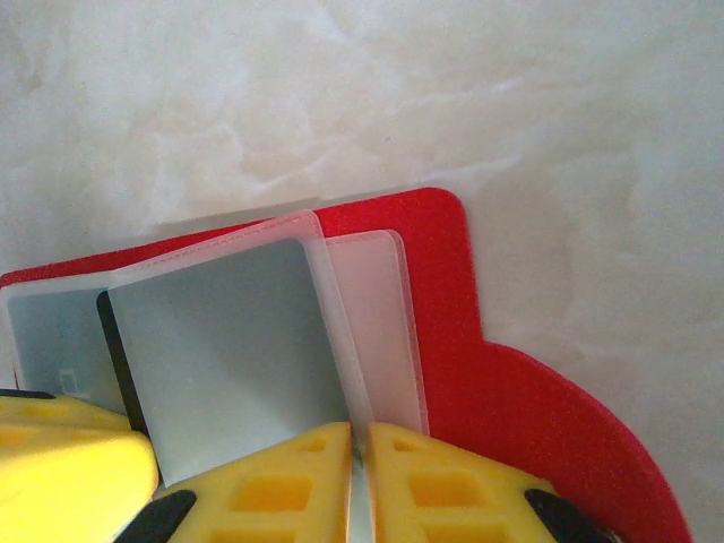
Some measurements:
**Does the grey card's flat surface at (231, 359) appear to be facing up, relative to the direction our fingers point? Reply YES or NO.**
YES

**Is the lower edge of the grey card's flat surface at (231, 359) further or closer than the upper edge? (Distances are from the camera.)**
Further.

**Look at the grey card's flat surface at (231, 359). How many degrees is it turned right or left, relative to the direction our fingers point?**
Left by 24°.

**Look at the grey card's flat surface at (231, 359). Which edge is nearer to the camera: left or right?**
The right edge.

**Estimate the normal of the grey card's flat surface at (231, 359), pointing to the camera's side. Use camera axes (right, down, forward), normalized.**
[-0.39, 0.09, -0.92]

